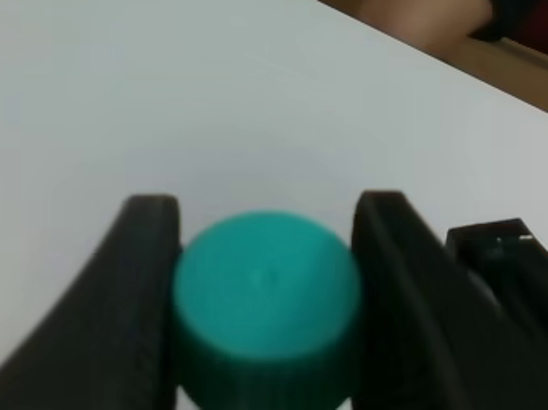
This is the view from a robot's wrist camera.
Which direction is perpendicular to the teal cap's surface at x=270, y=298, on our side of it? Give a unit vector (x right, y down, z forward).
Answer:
[0.12, -0.79, -0.60]
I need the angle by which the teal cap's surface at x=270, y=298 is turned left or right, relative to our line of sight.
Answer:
10 degrees right
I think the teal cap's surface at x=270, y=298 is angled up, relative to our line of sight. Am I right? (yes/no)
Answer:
Yes
